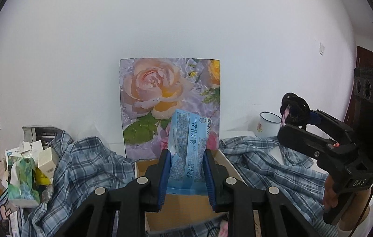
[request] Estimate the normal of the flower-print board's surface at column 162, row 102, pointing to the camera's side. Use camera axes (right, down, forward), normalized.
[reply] [0.22, 0.16, -0.96]
